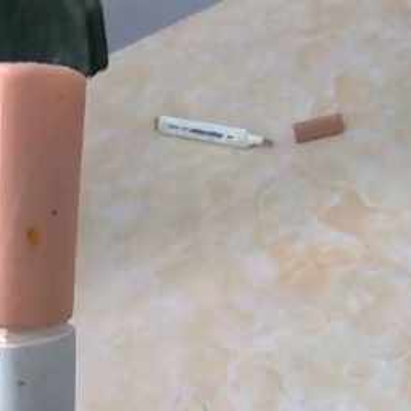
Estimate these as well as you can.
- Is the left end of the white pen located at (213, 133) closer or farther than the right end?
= farther
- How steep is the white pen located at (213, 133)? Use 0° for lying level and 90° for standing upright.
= 1°
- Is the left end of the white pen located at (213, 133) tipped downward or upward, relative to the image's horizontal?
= upward
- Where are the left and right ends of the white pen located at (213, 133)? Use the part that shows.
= (155, 123) and (273, 143)
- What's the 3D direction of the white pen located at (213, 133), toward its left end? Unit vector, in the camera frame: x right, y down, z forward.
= [-0.74, -0.21, 0.64]
